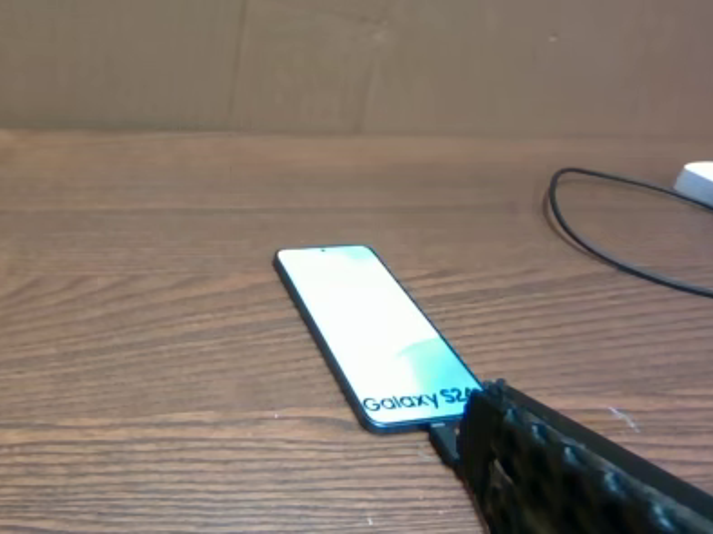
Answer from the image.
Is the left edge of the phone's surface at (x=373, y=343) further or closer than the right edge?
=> closer
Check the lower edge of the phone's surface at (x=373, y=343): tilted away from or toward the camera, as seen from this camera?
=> toward
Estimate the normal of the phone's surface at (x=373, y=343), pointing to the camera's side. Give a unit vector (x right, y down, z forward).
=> x=0.22, y=-0.80, z=-0.56
